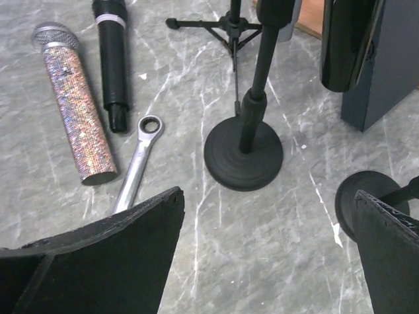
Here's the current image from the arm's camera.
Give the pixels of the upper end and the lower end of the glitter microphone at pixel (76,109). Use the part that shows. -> (48,22) and (100,183)
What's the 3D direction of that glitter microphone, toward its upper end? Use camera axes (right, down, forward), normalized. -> x=-0.36, y=-0.88, z=0.31
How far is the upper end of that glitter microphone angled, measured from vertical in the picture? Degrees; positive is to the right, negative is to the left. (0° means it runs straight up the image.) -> -18
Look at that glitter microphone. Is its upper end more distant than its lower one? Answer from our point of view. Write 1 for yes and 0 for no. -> 1
